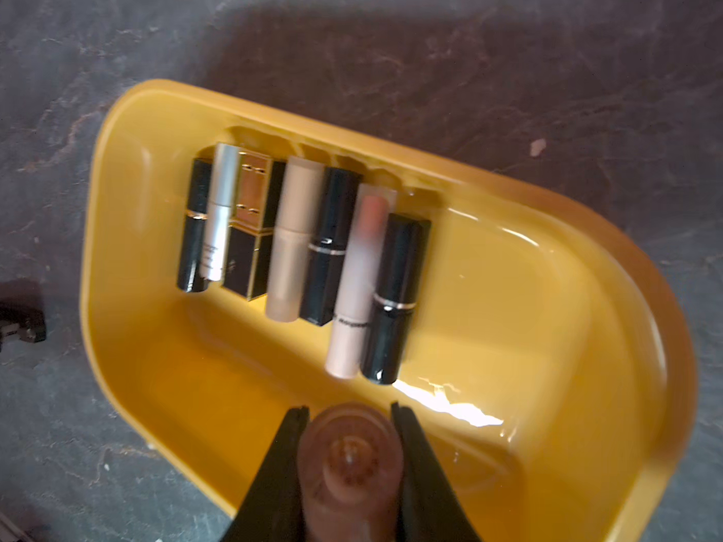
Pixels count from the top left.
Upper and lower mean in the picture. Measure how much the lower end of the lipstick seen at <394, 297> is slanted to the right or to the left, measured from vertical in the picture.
to the left by 11°
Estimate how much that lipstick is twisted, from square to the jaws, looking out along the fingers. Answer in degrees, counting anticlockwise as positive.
-9
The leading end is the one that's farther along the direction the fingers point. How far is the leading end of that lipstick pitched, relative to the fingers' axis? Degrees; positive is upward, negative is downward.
75
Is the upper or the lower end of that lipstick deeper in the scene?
the lower end
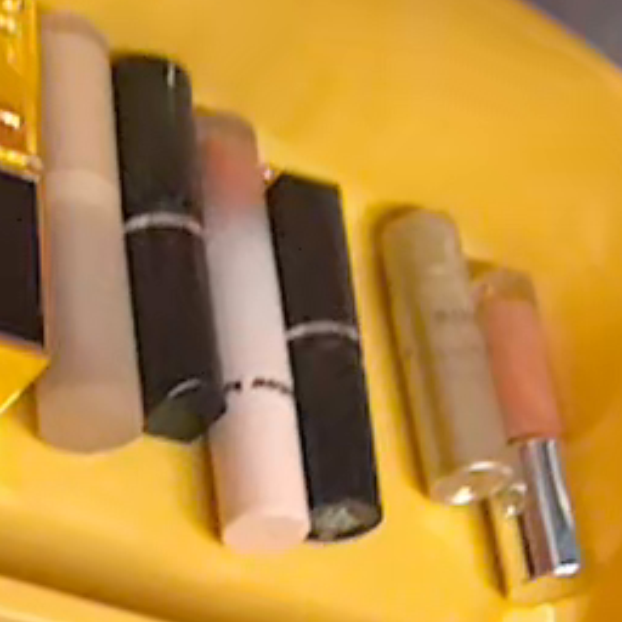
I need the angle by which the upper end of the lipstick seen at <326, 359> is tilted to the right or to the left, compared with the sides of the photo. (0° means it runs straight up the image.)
to the left by 8°
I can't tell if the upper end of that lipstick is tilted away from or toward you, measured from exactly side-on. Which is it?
away from me
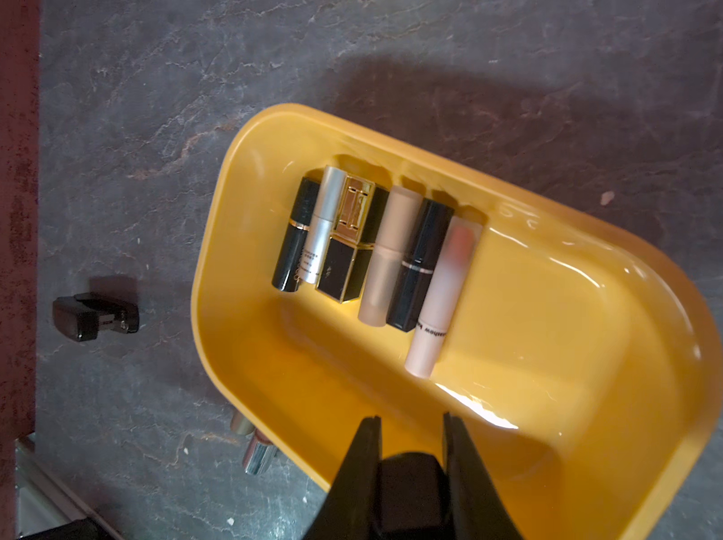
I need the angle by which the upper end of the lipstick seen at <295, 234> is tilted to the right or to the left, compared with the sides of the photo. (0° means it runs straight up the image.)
to the right by 16°
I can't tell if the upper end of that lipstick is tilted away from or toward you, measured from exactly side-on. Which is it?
toward me
